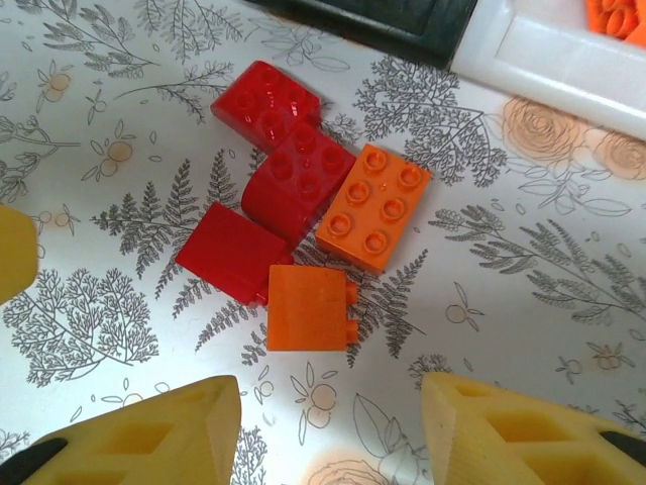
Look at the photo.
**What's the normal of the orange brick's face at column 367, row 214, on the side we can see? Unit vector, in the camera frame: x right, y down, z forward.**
x=-0.05, y=-0.26, z=-0.97

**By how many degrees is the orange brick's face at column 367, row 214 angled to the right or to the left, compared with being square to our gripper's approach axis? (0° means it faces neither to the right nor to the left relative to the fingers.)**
Left by 3°

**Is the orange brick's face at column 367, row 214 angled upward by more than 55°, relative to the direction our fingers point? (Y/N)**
N

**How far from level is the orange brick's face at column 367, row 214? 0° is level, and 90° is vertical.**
0°

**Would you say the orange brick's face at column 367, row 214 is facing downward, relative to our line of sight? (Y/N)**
N

